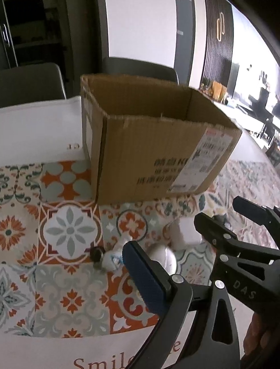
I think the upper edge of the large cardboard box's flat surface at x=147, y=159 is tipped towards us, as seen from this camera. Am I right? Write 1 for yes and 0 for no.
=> 1
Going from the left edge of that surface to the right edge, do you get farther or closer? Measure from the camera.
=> farther
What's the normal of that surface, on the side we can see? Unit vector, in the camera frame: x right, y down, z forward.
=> (0.29, 0.79, -0.54)
